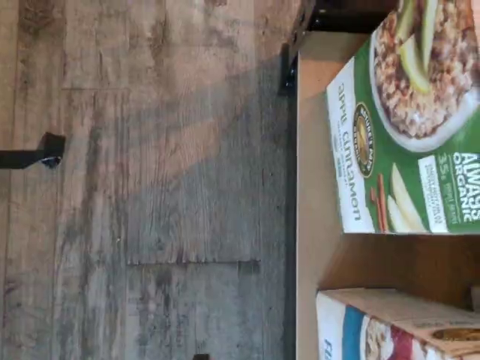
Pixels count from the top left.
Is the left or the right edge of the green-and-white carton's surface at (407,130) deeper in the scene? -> Left.
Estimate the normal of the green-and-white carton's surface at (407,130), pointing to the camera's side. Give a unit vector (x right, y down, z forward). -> x=-0.99, y=0.09, z=-0.09
